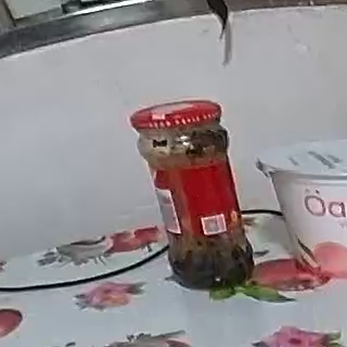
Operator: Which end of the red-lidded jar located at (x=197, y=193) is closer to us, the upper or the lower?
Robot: upper
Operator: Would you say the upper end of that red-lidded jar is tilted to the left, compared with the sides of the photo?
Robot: yes
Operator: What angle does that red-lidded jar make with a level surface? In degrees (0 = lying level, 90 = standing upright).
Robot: 89 degrees
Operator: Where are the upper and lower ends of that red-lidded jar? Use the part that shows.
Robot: (x=170, y=102) and (x=218, y=287)
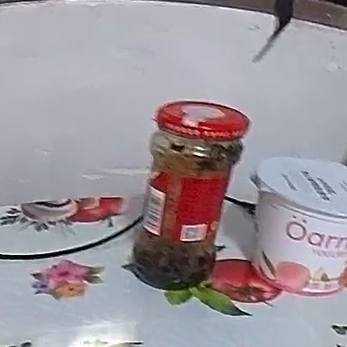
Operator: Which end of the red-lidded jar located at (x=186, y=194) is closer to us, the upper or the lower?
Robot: upper
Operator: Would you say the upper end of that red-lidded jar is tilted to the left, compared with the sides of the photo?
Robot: no
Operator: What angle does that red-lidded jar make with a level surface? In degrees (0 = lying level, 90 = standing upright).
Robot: 87 degrees
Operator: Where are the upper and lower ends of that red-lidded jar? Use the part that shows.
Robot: (x=202, y=100) and (x=174, y=289)
